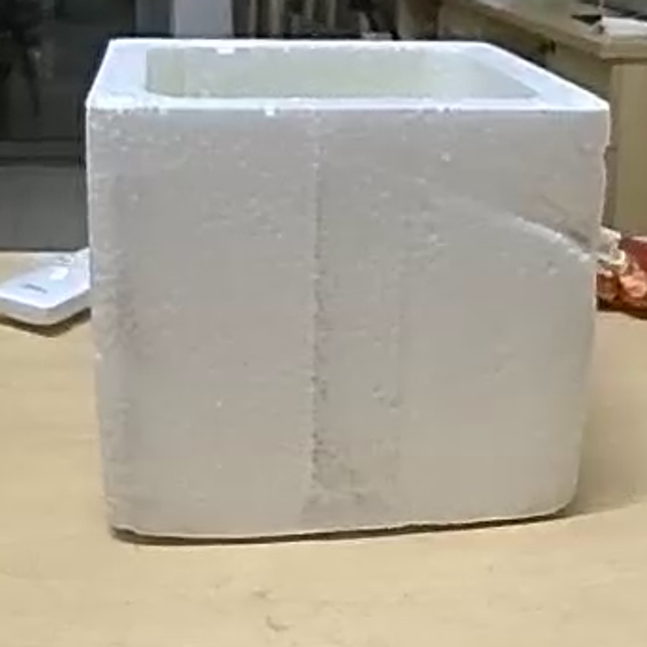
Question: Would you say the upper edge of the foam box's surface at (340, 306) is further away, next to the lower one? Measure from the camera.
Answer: no

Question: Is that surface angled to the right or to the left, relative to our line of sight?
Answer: right

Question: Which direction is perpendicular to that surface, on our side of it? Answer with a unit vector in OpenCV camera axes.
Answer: [0.13, 0.36, -0.92]

